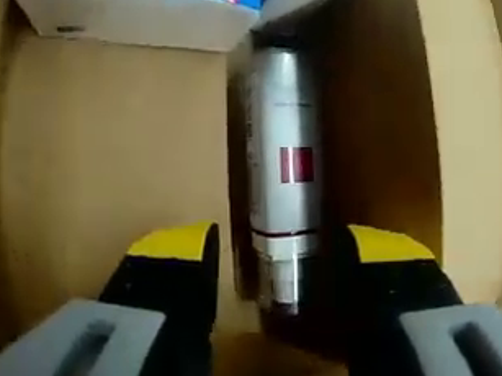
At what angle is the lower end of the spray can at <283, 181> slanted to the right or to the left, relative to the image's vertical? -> 2° right
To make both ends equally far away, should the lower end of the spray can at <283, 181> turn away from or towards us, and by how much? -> Turn it 4° towards us
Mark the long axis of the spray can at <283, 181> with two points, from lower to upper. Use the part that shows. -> <286, 313> and <279, 47>
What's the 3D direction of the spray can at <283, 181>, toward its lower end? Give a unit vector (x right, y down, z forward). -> [0.02, 1.00, 0.08]
